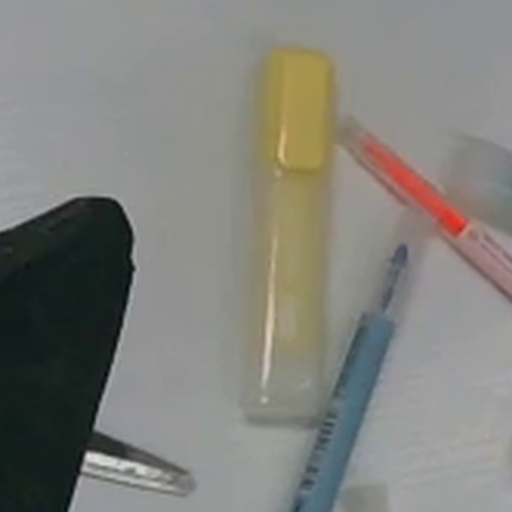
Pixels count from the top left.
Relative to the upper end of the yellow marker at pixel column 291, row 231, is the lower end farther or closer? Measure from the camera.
closer
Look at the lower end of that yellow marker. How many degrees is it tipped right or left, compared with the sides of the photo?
left by 3°
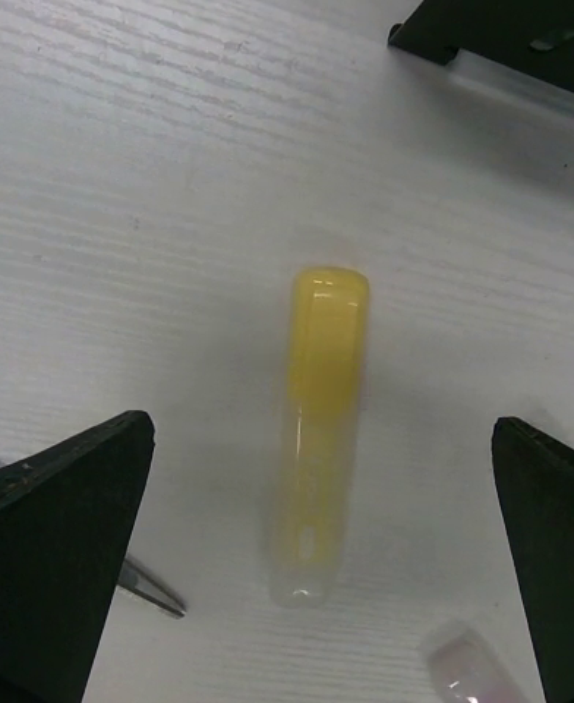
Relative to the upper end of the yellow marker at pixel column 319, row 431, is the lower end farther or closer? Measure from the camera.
farther
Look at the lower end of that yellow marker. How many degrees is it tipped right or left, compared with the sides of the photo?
left by 6°
